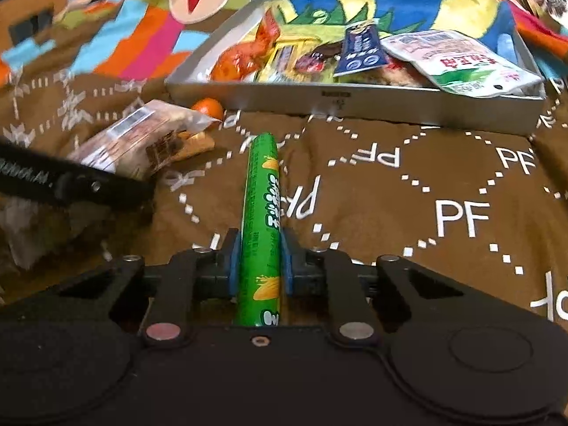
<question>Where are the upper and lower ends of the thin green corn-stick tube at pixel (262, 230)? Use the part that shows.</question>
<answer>(263, 133) and (260, 326)</answer>
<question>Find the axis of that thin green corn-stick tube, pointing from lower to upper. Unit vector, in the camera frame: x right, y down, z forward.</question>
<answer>[-0.04, -0.65, 0.76]</answer>
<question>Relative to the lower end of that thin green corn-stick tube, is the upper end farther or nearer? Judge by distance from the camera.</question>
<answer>farther</answer>
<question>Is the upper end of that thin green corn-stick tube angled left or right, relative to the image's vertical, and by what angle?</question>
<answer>1 deg right</answer>
